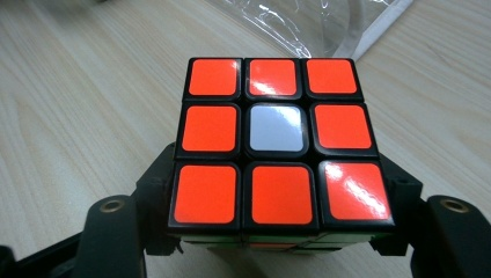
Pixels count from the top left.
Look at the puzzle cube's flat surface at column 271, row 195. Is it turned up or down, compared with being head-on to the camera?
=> Up.
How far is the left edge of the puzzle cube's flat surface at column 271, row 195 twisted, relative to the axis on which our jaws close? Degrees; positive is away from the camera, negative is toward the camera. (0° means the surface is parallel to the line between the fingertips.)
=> 1
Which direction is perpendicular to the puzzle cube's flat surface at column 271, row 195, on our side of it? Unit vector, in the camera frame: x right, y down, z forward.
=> [-0.01, -0.53, -0.85]
